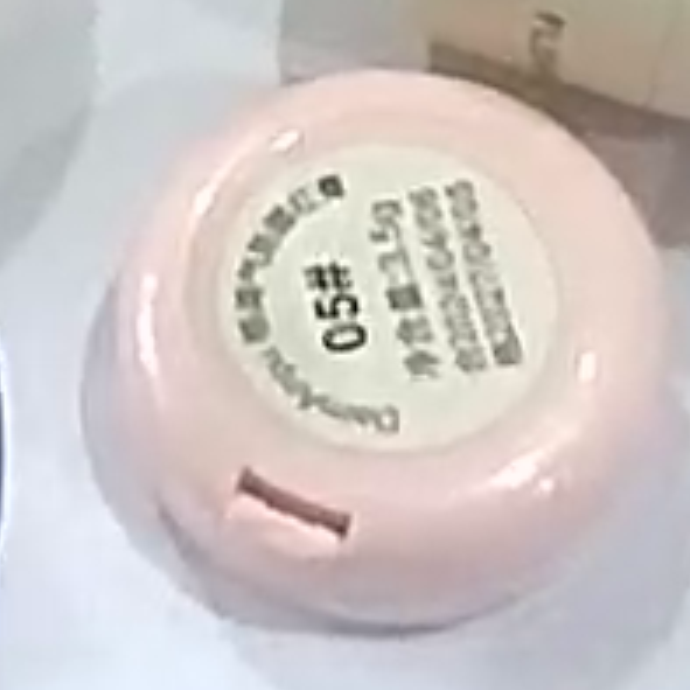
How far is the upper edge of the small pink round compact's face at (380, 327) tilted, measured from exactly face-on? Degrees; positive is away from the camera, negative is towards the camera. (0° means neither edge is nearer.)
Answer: 21
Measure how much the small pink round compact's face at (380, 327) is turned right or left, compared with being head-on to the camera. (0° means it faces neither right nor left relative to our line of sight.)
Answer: 1 deg left
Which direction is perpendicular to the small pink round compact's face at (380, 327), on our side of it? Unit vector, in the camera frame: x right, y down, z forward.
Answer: [-0.03, -0.35, -0.94]
